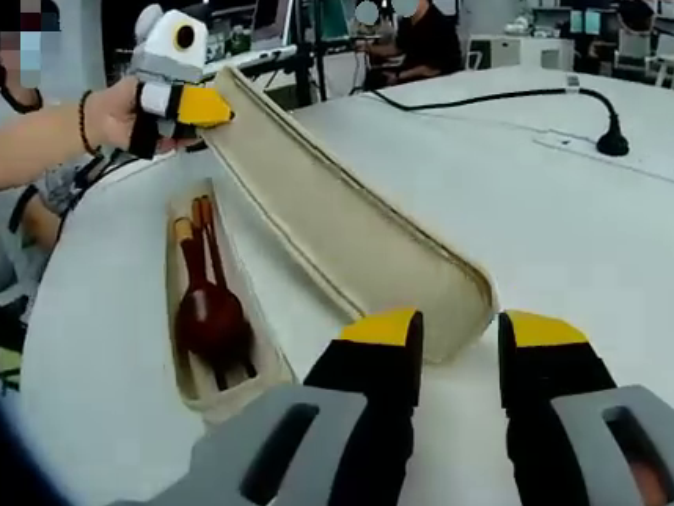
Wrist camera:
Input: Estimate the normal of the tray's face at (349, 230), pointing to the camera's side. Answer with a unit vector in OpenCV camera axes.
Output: x=-0.49, y=-0.09, z=-0.87
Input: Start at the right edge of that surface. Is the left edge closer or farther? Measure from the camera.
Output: farther
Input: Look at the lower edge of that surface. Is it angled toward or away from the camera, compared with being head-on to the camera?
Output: toward
